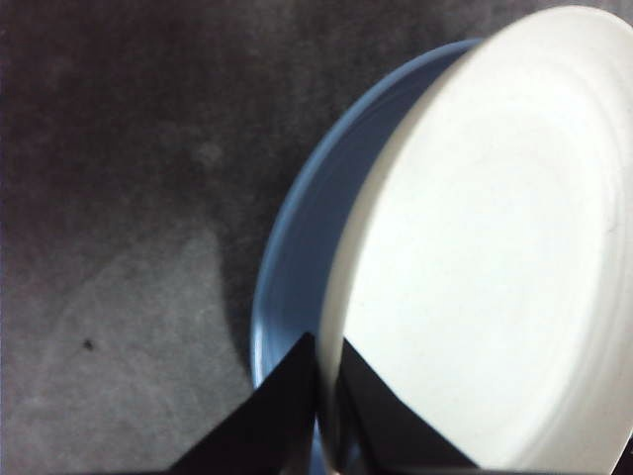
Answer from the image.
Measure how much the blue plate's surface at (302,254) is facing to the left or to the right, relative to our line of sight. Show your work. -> Normal (right, down, forward): x=0.42, y=0.19, z=-0.89
Result: Right by 24°
